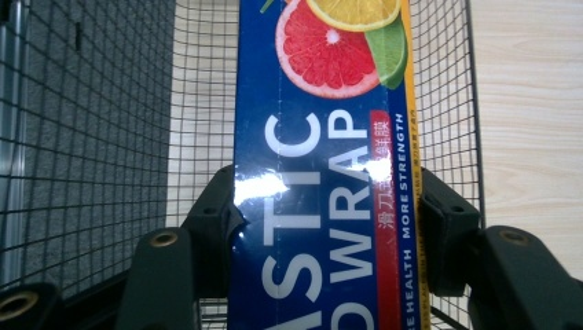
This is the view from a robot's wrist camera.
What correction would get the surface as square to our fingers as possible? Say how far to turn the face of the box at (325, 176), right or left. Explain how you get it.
Normal (right, down, forward): [0.00, -0.17, -0.98]
Fingers: [0.00, -0.30, 0.95]
Result: 0°
